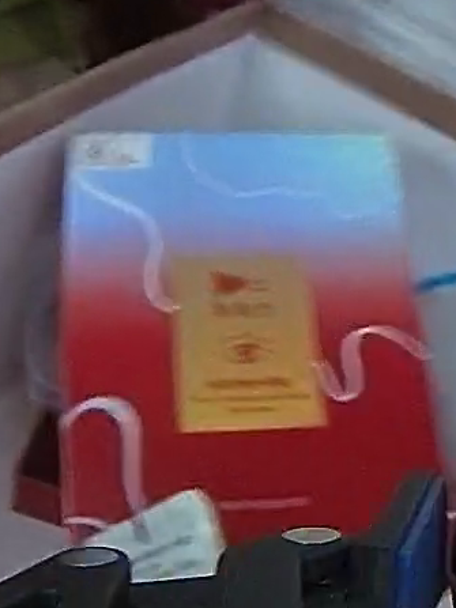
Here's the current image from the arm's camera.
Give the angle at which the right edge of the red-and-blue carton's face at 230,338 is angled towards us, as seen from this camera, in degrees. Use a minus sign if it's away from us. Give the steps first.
Normal (right, down, forward): x=0.02, y=-0.42, z=-0.91
Result: -1
